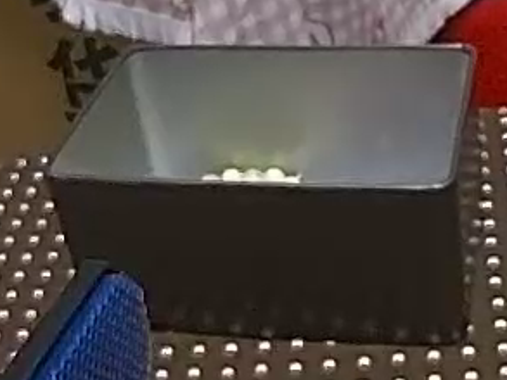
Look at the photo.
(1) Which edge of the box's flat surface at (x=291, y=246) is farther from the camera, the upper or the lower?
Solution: The lower edge.
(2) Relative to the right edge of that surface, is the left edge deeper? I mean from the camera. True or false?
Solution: True.
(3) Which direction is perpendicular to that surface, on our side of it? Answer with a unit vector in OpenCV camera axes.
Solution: x=-0.24, y=0.60, z=-0.77
